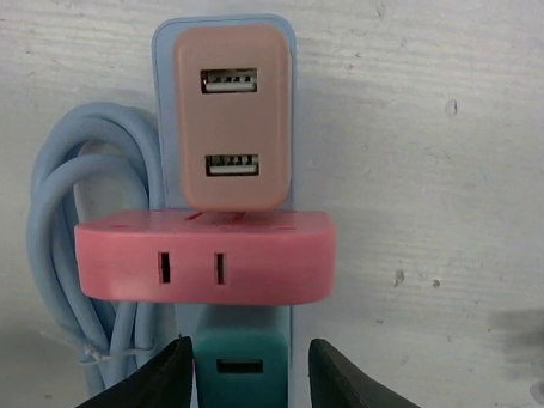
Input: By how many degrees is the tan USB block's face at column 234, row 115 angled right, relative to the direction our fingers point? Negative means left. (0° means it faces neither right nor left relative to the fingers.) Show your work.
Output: Normal (right, down, forward): x=-0.02, y=0.19, z=-0.98
Fingers: x=-0.02, y=-0.63, z=0.77
Result: -4
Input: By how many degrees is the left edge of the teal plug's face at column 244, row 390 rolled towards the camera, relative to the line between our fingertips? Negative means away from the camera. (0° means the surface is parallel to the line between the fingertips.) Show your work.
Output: Normal (right, down, forward): x=-0.03, y=0.18, z=-0.98
Line between the fingertips: x=1.00, y=0.00, z=0.03
Result: -4
